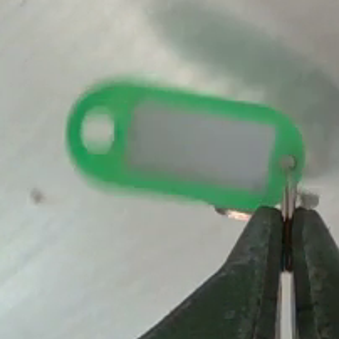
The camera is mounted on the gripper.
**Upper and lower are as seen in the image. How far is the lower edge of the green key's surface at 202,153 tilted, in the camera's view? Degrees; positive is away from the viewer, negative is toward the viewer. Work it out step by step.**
Normal (right, down, forward): [-0.12, 0.06, -0.99]
Result: 2

